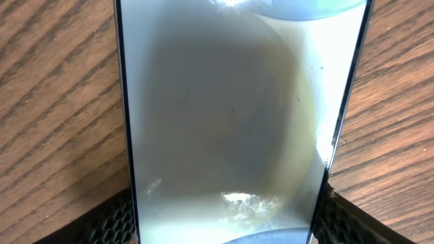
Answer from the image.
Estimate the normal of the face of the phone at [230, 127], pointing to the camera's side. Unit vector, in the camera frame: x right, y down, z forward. (-0.01, 0.31, -0.95)
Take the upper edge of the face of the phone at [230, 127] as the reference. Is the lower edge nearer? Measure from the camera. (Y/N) N
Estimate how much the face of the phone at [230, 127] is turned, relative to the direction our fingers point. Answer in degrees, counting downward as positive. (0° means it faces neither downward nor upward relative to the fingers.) -8
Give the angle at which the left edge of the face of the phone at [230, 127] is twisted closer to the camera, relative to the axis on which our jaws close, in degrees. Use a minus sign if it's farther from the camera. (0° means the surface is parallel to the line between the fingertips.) 0
